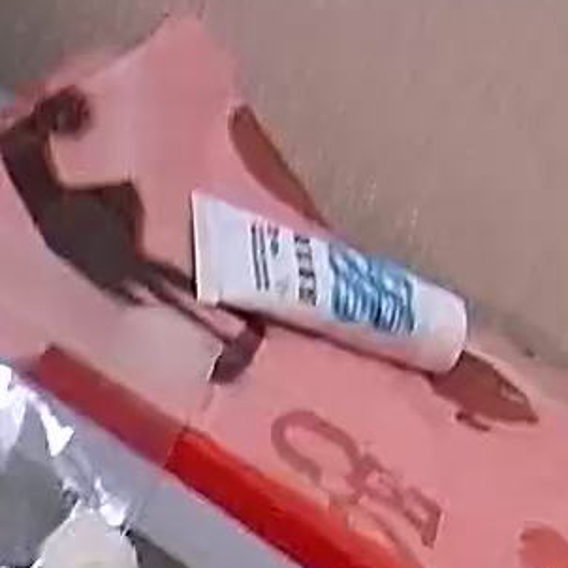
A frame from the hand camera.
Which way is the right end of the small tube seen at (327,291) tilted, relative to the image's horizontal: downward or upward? Down.
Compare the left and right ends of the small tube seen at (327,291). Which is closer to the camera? Left.
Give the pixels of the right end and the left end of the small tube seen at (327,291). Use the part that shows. (469,345) and (182,241)
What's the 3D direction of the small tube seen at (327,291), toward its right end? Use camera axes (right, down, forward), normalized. [0.92, 0.27, 0.29]
